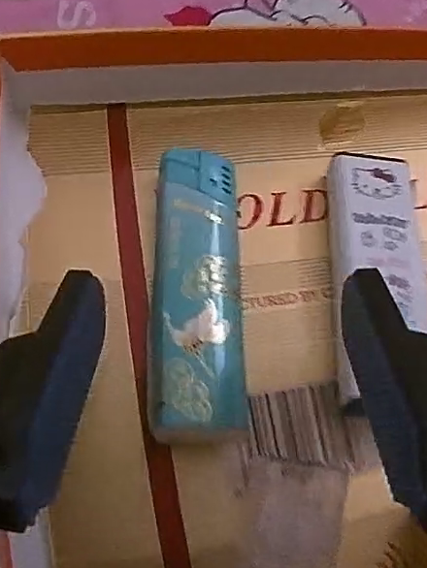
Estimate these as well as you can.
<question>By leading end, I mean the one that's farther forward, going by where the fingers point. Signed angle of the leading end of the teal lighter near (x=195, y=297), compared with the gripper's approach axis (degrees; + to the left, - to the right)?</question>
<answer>1</answer>
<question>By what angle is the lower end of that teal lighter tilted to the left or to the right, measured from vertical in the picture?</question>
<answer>left by 1°</answer>
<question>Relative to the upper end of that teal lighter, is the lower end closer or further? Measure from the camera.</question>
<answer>closer</answer>
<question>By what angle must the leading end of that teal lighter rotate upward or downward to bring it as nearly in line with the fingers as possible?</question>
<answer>turn it down by 35°</answer>
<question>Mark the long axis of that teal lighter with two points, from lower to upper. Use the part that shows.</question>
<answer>(x=194, y=444) and (x=198, y=148)</answer>
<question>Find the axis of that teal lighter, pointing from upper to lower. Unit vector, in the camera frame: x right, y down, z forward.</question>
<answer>[0.00, 0.90, -0.43]</answer>
